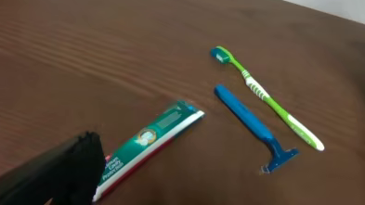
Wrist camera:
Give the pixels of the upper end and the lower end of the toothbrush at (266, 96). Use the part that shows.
(216, 45) and (321, 152)
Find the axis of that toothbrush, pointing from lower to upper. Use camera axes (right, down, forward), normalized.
x=-0.49, y=-0.67, z=0.56
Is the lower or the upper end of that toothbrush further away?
the upper end
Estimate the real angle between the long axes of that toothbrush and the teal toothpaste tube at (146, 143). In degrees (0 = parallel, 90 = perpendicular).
68 deg
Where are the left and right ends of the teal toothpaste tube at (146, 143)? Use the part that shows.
(87, 192) and (195, 102)
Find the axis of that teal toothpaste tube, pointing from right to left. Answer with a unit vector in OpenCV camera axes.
x=-0.61, y=0.47, z=-0.64
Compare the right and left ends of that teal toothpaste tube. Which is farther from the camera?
the right end
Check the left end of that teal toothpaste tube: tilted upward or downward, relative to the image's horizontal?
downward
